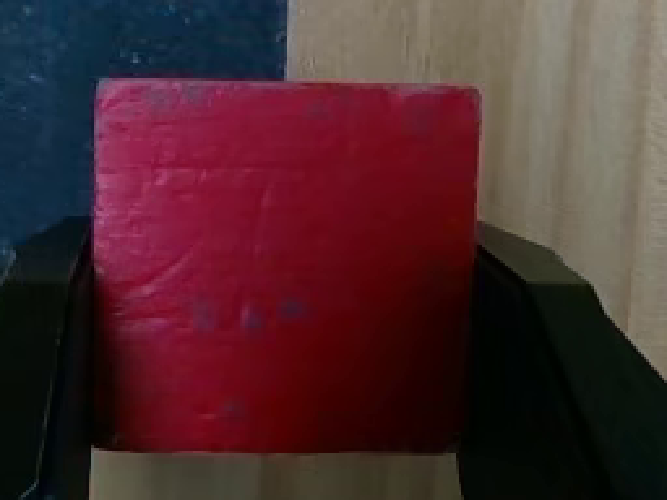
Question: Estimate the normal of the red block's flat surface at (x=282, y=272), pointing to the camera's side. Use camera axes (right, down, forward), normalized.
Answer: x=0.18, y=0.15, z=-0.97

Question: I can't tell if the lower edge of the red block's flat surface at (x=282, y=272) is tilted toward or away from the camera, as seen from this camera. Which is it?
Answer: away from the camera

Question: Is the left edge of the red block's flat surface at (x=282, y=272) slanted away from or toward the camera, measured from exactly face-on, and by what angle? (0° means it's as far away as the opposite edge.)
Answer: toward the camera by 8°

